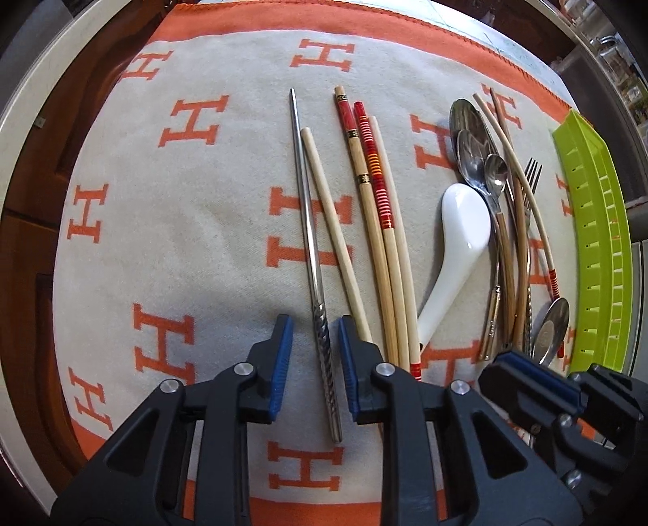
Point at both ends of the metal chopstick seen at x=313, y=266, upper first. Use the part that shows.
x=291, y=88 and x=336, y=443
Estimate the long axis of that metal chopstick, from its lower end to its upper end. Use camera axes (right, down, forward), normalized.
(-0.13, -0.99, 0.10)
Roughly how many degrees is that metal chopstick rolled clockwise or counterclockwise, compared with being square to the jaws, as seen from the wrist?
8° CCW
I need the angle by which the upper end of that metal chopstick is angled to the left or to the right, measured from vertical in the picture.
7° left
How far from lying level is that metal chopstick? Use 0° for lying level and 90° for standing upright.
1°
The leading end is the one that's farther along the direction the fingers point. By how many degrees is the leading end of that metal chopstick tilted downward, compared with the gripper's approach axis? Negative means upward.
-66
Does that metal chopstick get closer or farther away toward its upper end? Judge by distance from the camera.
farther away
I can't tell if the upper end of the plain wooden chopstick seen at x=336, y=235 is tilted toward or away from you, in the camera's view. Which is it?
away
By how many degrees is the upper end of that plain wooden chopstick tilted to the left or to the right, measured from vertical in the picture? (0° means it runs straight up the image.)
16° left
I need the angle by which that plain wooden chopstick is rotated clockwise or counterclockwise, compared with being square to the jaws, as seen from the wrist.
16° CCW
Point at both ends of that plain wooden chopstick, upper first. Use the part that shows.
x=304, y=127 and x=366, y=344
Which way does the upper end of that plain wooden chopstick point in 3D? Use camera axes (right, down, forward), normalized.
(-0.26, -0.96, 0.10)
